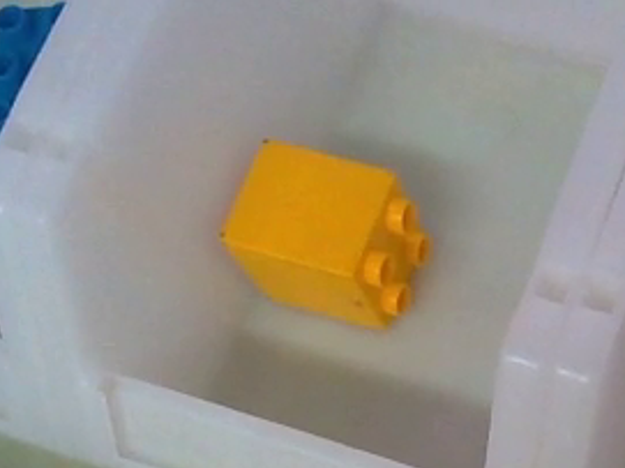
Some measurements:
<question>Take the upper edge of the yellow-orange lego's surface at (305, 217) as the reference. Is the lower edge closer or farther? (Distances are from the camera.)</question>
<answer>closer</answer>
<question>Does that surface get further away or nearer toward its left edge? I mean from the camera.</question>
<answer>further away</answer>
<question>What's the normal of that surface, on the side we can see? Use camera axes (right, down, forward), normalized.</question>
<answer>x=-0.30, y=-0.51, z=-0.81</answer>
